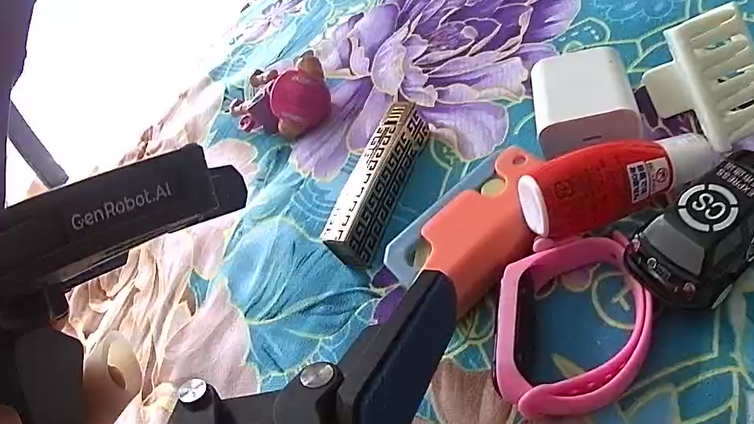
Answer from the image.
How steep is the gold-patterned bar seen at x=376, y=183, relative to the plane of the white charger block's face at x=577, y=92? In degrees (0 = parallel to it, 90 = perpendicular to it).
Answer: 3 degrees
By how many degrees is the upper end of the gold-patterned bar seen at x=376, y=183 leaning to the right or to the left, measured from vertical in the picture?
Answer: to the right by 26 degrees
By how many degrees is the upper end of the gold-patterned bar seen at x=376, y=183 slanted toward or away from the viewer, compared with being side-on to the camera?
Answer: away from the viewer by 29 degrees
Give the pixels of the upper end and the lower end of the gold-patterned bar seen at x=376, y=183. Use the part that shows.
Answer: x=416, y=105 and x=341, y=262
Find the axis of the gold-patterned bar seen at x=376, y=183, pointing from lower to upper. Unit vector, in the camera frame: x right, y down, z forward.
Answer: [0.39, -0.82, 0.42]
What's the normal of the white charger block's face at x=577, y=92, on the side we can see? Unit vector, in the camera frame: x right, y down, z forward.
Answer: [-0.49, -0.52, -0.70]
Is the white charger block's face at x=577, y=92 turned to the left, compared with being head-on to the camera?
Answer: yes
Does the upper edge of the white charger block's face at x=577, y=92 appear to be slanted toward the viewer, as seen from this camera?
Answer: no
